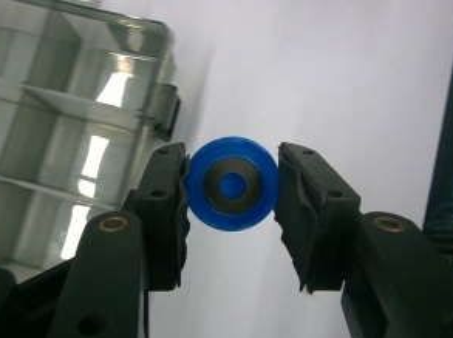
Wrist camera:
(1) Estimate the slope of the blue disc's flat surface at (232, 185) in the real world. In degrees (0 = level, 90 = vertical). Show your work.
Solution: Normal (right, down, forward): x=0.06, y=0.18, z=-0.98
Up: x=0.01, y=-0.16, z=-0.99
Result: 20 degrees
